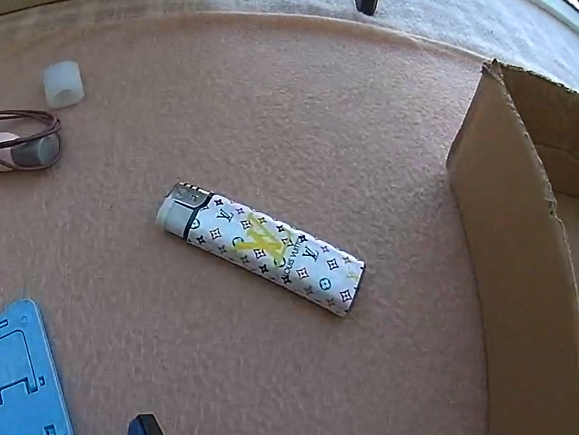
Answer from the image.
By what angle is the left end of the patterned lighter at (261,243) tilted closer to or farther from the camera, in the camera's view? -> 9° farther
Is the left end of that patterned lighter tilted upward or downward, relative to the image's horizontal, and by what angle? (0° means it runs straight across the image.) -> 26° up
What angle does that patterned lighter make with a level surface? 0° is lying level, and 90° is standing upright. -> 0°
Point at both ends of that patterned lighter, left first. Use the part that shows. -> (161,198) and (356,295)
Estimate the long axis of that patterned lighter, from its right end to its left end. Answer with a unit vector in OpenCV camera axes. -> [-0.91, -0.39, 0.12]
